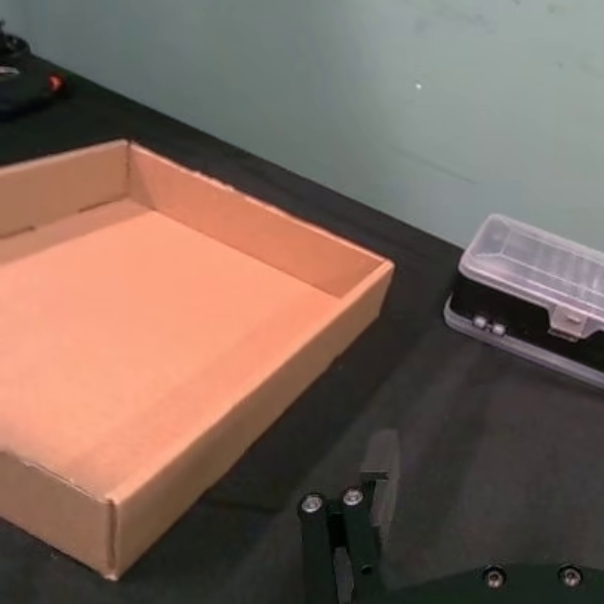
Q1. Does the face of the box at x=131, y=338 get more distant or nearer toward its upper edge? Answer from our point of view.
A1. more distant

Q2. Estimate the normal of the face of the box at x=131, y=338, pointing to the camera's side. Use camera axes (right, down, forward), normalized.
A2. [0.16, -0.80, -0.58]

